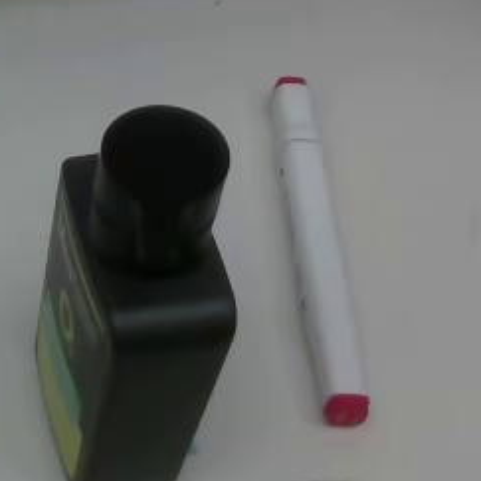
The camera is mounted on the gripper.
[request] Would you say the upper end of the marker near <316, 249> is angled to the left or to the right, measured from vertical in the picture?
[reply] Left.
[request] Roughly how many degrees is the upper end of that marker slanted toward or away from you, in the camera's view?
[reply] 36° away.
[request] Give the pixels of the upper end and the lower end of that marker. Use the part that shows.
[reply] <286, 76> and <348, 425>
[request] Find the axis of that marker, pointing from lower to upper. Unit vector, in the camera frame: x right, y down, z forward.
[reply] x=-0.10, y=-0.80, z=0.59
